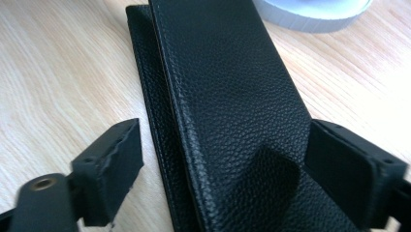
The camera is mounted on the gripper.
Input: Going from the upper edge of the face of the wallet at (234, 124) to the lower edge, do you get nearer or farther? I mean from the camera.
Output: nearer
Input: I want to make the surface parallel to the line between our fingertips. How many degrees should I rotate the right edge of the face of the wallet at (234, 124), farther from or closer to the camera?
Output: turn it closer to the camera by 14°
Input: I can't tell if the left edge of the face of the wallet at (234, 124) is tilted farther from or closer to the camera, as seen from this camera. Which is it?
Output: closer to the camera
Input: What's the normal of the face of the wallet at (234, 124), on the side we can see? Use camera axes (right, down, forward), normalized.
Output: [0.26, -0.42, -0.87]
